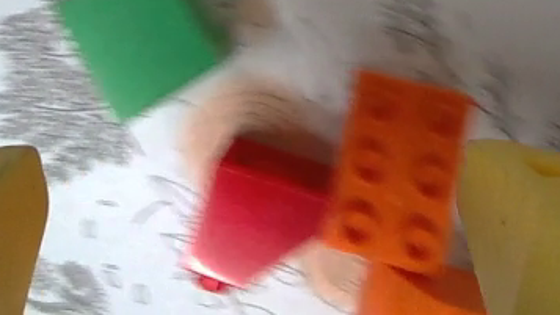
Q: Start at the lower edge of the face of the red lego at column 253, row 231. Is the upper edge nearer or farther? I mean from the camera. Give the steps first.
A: Normal (right, down, forward): [-0.05, 0.22, -0.97]
Result: nearer
